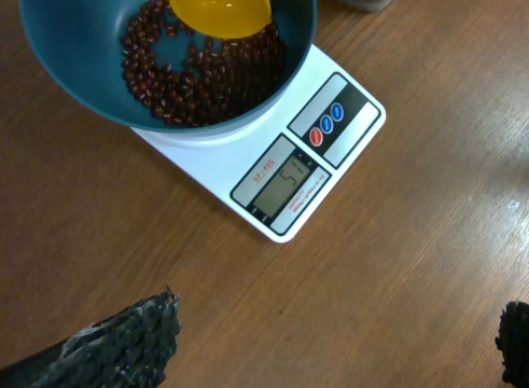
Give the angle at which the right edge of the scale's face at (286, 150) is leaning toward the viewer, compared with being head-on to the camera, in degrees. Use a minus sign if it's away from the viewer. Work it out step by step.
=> Normal (right, down, forward): x=0.00, y=-0.04, z=-1.00
Result: -4
